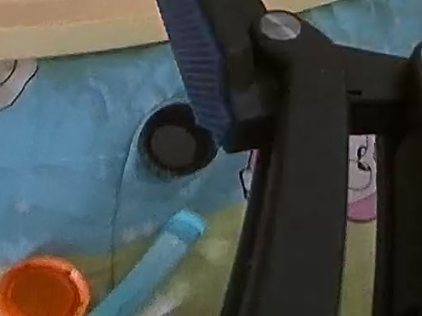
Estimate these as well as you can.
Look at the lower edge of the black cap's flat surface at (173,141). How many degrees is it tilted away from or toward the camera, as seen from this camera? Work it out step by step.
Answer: Normal (right, down, forward): x=0.41, y=-0.08, z=-0.91
Result: 6 degrees toward the camera
